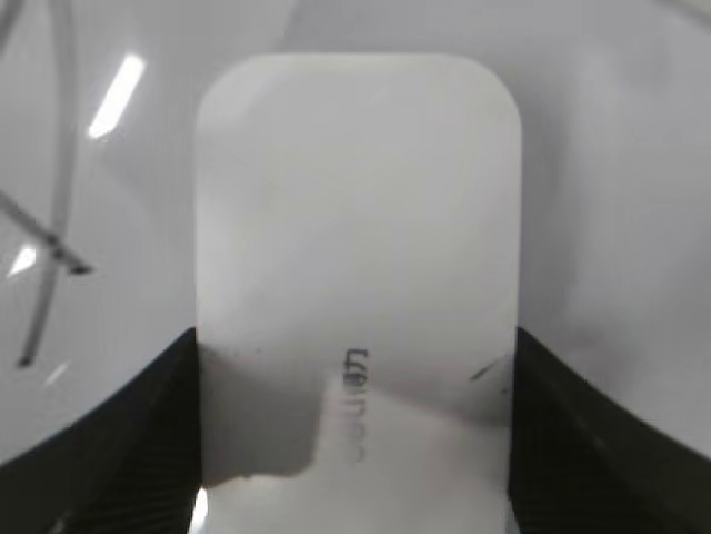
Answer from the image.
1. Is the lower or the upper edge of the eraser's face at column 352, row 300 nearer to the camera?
upper
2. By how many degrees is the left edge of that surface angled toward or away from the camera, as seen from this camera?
away by 2 degrees
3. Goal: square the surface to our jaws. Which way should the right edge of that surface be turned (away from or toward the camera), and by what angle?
turn it away from the camera by 3 degrees
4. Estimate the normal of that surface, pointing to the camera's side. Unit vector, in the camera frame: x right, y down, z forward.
[-0.03, 0.17, -0.99]
